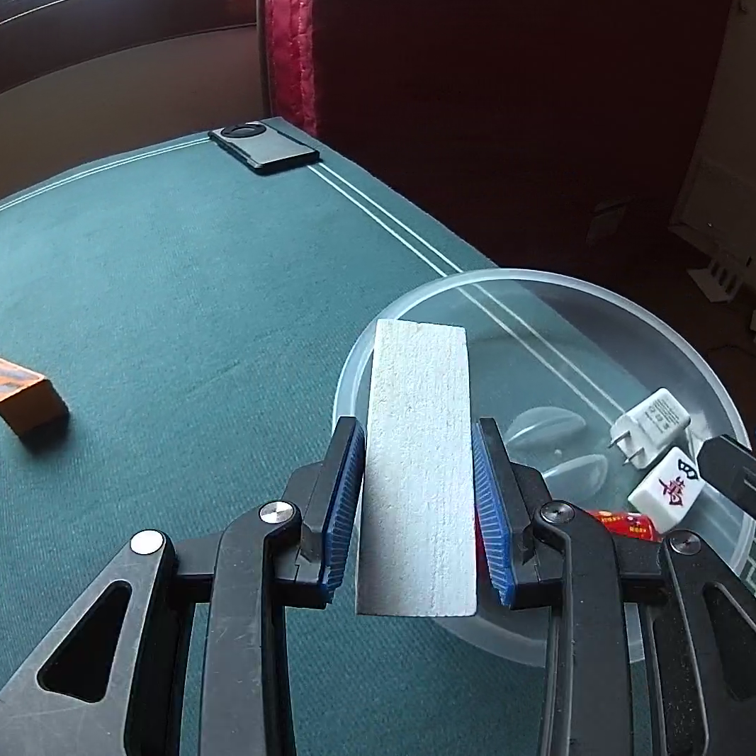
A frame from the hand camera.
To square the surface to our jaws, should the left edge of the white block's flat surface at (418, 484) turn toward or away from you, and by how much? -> Turn it 6 degrees away from me
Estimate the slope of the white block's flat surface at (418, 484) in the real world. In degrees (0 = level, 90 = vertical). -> 8 degrees
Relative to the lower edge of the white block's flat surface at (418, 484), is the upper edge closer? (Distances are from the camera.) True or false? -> False
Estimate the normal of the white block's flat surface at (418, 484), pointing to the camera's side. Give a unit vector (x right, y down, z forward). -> (0.06, -0.51, -0.86)
